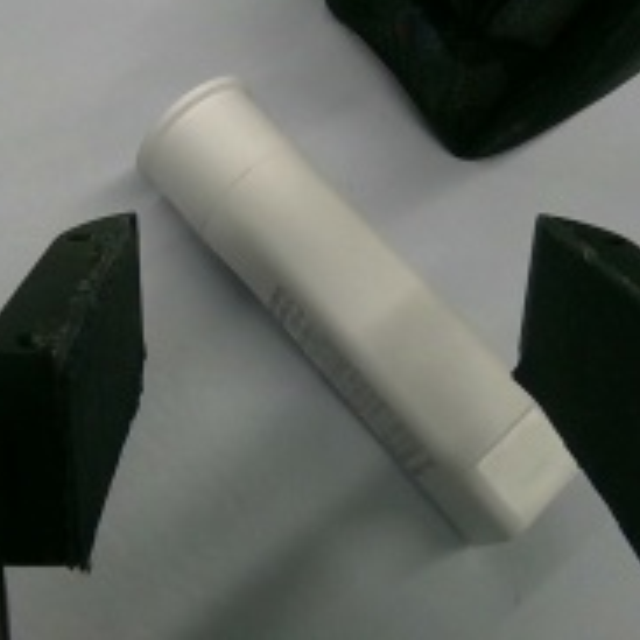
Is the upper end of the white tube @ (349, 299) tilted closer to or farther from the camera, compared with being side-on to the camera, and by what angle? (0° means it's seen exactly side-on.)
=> 7° farther from the camera
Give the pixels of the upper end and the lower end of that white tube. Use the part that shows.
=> (180, 100) and (534, 518)
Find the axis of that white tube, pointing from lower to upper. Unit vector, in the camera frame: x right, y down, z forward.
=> x=-0.63, y=-0.76, z=0.11
